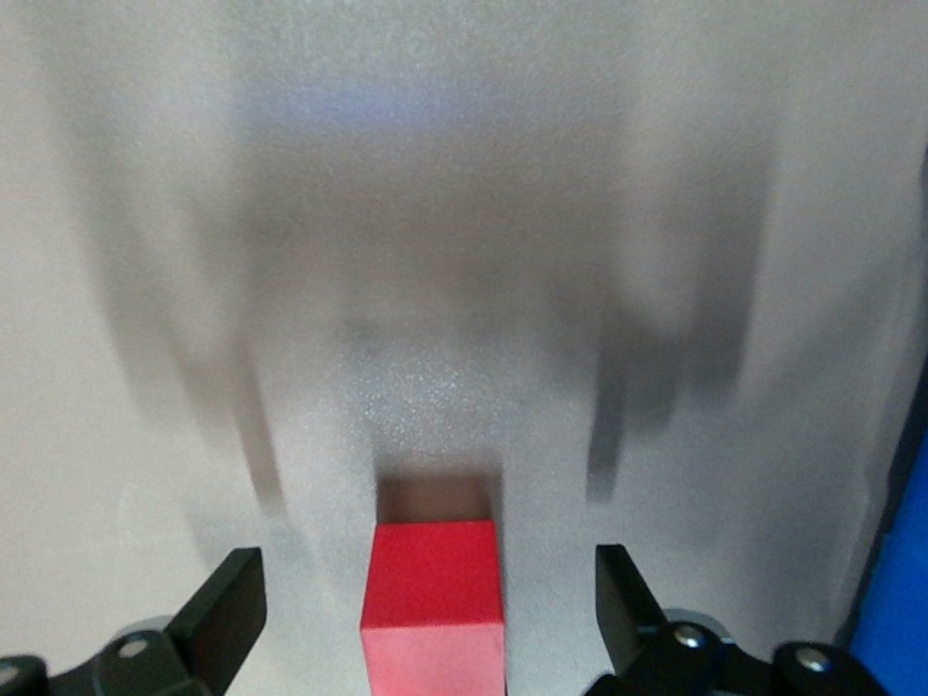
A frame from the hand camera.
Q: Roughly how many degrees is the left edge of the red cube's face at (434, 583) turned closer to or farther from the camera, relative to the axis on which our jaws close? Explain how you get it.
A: Normal (right, down, forward): x=-0.03, y=-0.93, z=-0.36
Line between the fingertips: x=1.00, y=-0.01, z=0.00
Result: Farther by 1 degree.
